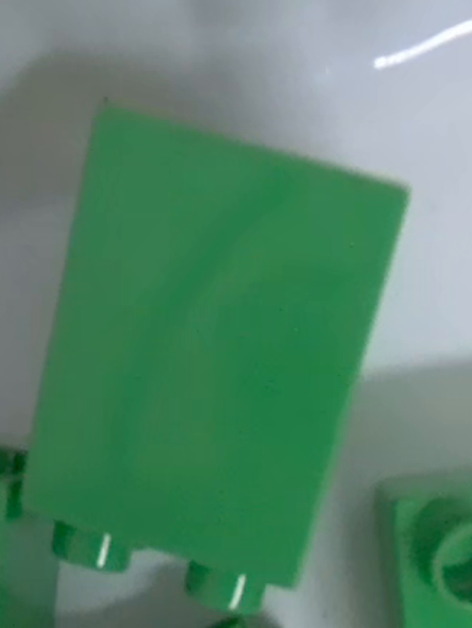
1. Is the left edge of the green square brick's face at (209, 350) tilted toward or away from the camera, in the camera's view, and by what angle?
Away from the camera by 4 degrees
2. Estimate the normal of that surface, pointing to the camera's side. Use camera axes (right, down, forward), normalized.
x=-0.04, y=-0.02, z=-1.00
